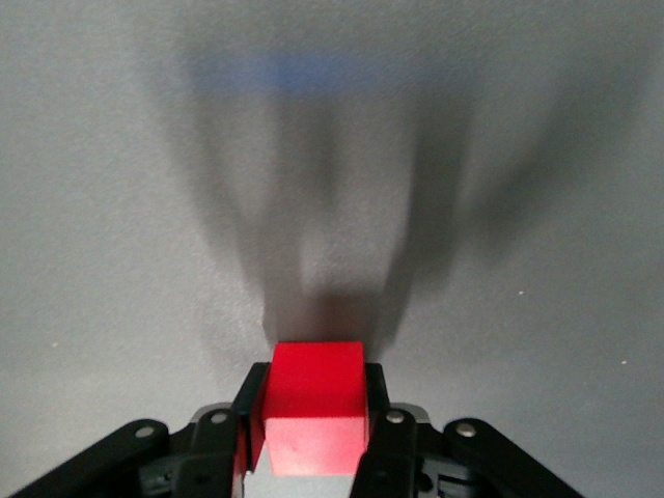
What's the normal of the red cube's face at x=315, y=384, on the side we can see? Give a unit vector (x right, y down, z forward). x=-0.04, y=-0.85, z=-0.52
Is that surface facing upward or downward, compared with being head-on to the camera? up
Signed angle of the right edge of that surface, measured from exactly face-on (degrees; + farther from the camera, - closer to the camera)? -5
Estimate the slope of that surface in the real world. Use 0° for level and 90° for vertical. 90°
